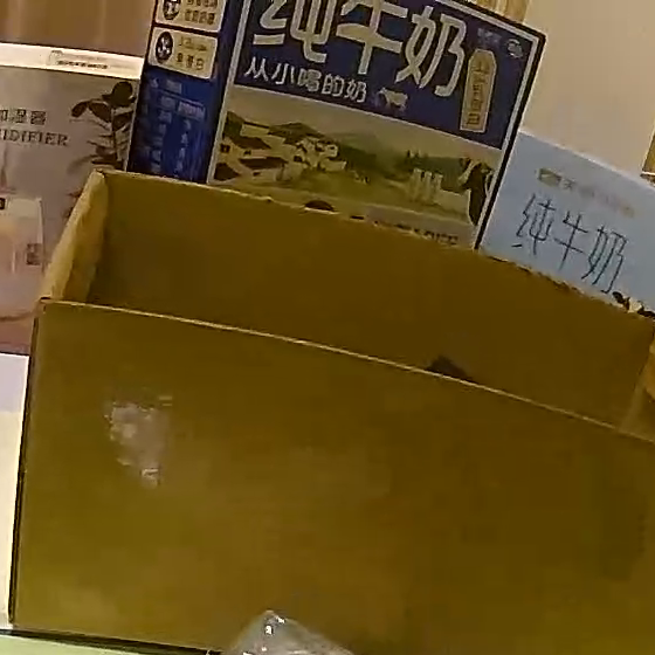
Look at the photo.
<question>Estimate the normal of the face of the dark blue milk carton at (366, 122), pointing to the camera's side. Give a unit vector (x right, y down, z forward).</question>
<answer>x=0.54, y=0.40, z=-0.74</answer>
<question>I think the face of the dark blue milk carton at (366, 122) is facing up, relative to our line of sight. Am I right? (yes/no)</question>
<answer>no</answer>
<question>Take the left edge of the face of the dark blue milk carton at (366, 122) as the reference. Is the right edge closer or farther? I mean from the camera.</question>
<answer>farther</answer>
